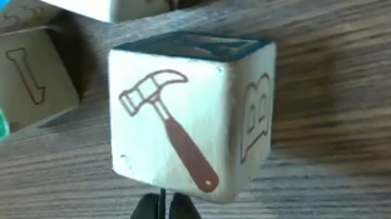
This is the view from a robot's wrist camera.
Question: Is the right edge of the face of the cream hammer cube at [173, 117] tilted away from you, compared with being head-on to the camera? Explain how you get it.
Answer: Normal (right, down, forward): (-0.40, 0.31, -0.86)
Result: Nope

